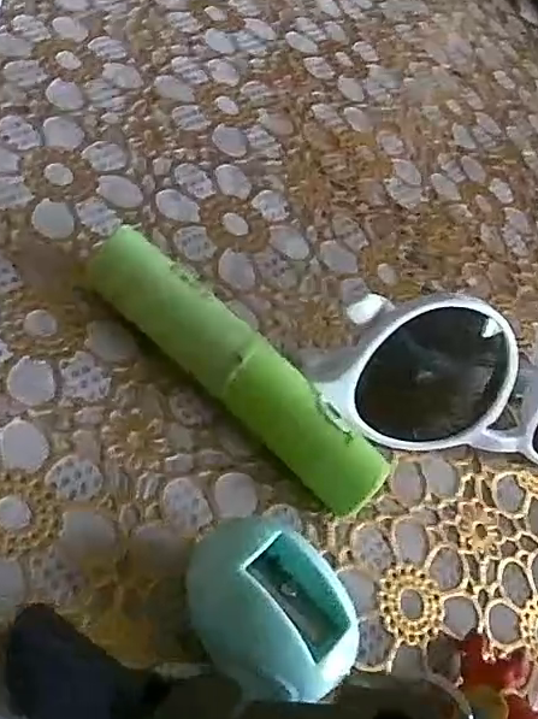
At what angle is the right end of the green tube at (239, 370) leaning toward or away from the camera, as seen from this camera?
0°
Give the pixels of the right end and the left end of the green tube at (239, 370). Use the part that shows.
(370, 500) and (99, 246)
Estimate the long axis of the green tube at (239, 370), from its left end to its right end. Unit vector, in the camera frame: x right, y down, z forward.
(0.75, 0.66, 0.01)
